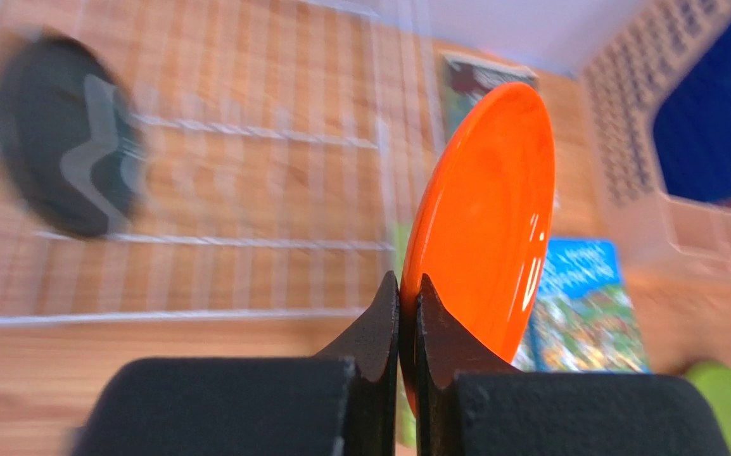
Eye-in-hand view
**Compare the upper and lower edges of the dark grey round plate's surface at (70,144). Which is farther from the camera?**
the upper edge

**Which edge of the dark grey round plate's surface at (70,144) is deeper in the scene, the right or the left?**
the right edge

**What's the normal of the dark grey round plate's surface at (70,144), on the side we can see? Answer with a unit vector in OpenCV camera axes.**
x=0.97, y=-0.16, z=-0.18

